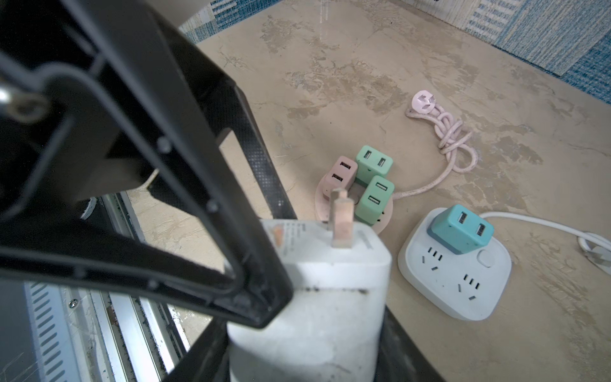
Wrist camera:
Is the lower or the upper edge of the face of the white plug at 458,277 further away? upper
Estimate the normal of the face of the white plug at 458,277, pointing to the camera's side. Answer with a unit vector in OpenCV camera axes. (-0.03, -0.44, -0.90)
